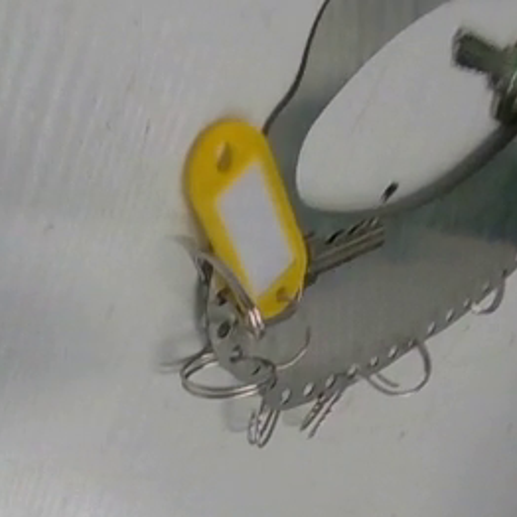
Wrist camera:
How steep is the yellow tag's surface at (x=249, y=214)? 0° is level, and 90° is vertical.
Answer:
7 deg
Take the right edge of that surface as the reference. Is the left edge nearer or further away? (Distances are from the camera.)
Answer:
nearer
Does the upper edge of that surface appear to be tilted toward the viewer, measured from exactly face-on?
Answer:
yes
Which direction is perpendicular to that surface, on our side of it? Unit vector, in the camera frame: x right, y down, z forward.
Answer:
(0.72, 0.28, -0.64)
